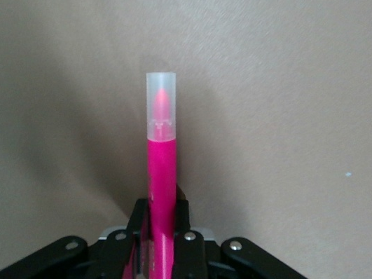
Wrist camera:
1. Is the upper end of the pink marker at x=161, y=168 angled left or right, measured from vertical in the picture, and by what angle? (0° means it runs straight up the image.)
left by 1 deg
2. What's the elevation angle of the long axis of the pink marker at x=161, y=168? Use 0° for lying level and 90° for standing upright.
2 deg
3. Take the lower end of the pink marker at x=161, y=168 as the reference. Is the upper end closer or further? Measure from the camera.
closer
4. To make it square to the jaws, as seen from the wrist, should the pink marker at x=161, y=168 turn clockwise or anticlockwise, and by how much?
0 deg
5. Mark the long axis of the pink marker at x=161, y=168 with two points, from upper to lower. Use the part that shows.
x=159, y=72 and x=163, y=278
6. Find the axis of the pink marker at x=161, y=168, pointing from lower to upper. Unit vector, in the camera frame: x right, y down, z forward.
x=-0.01, y=-0.98, z=-0.18
